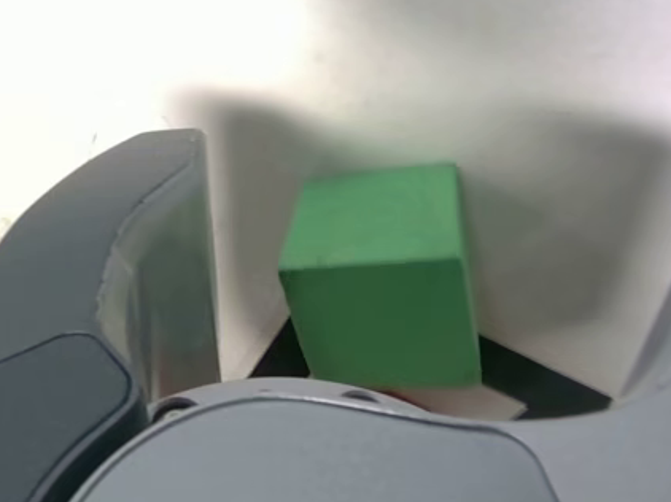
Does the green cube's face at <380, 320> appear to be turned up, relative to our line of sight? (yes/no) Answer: no
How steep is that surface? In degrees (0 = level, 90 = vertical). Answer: 1°
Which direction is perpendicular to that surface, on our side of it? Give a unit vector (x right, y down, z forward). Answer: x=-0.11, y=0.60, z=-0.79
